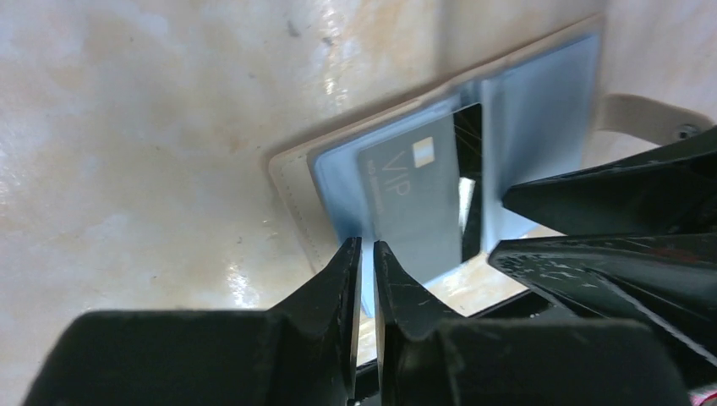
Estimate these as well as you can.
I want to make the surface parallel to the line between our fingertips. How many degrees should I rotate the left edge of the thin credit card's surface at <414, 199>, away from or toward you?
turn it 23 deg away from me

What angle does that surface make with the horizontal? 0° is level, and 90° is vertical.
3 deg

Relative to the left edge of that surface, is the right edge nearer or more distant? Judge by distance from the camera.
more distant

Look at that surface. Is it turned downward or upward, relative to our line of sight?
downward

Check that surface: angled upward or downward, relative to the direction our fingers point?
upward

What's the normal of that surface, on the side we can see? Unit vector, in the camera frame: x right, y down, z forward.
[0.37, 0.45, -0.81]

